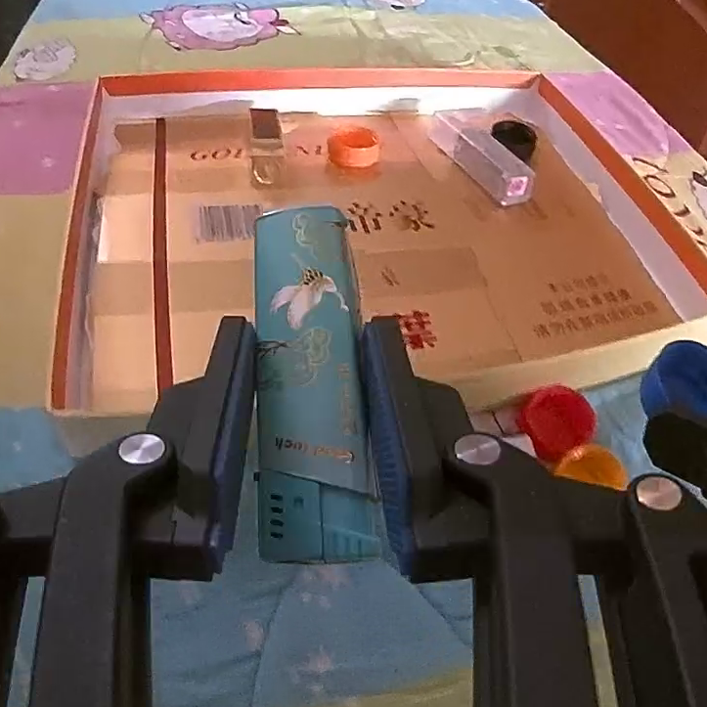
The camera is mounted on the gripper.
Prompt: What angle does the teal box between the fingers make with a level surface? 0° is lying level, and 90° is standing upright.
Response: 15 degrees

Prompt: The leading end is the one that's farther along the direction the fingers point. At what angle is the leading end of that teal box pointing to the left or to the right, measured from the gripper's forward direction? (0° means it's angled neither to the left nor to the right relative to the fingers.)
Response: 4 degrees left

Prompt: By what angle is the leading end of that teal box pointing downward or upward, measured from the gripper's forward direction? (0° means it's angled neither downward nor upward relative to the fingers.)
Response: 37 degrees up

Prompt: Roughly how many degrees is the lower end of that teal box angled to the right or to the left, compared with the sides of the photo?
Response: 4 degrees right

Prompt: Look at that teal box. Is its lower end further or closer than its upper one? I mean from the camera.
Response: closer

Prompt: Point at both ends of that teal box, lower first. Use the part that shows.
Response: (322, 564) and (299, 207)

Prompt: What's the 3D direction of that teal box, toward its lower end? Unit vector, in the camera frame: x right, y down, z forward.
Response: [0.09, 0.93, -0.36]

